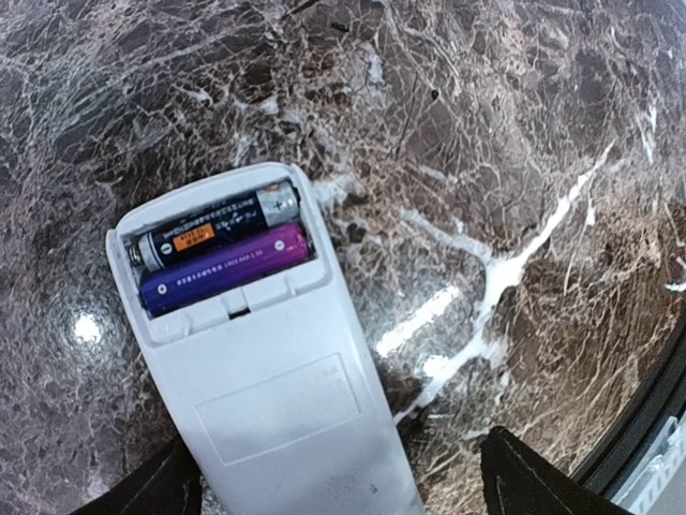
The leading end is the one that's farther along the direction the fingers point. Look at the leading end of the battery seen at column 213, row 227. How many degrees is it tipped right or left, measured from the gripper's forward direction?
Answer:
70° right
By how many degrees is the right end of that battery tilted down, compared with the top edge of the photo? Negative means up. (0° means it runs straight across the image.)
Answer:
-21
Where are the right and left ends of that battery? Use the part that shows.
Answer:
column 297, row 196 and column 131, row 261
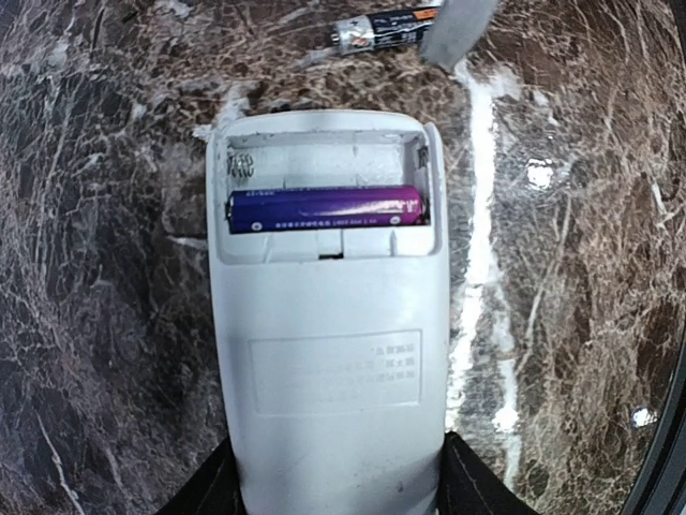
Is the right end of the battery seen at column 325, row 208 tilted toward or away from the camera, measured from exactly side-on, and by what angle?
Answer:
4° away
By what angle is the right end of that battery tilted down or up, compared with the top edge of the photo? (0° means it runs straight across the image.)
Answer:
2° up
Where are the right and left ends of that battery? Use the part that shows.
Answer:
column 423, row 206 and column 227, row 213
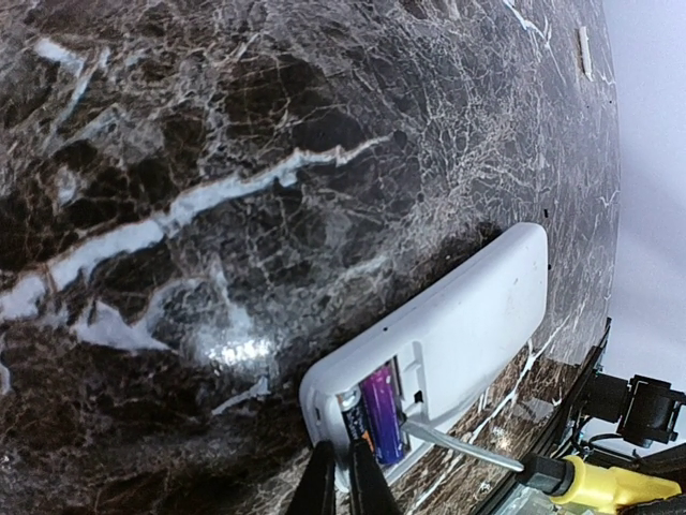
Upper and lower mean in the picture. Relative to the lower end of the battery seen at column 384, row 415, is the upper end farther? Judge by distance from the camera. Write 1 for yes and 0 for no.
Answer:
0
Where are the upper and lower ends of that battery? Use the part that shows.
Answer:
column 375, row 366 and column 392, row 464
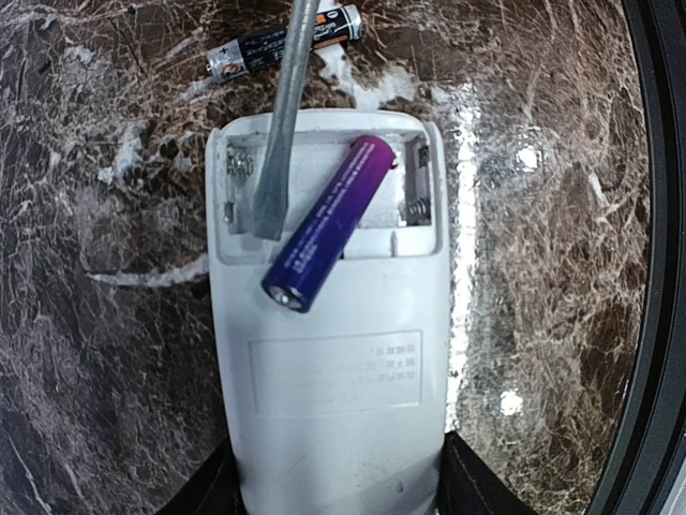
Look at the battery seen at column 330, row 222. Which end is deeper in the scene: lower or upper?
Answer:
Upper
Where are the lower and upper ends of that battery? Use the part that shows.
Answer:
column 280, row 304 and column 382, row 139
